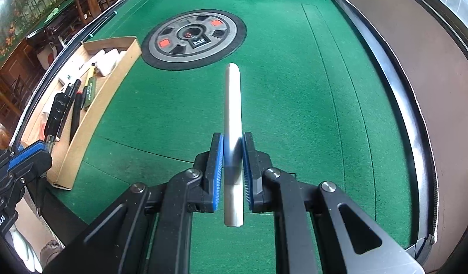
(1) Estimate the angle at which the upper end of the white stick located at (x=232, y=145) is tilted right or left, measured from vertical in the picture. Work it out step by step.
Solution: Ends: upper (x=232, y=63); lower (x=232, y=226)
Result: 0°
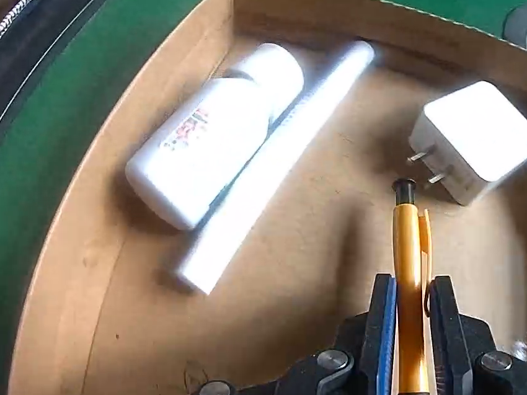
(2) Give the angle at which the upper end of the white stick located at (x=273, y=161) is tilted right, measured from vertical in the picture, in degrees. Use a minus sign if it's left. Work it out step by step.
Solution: Ends: upper (x=368, y=44); lower (x=190, y=286)
Result: 36
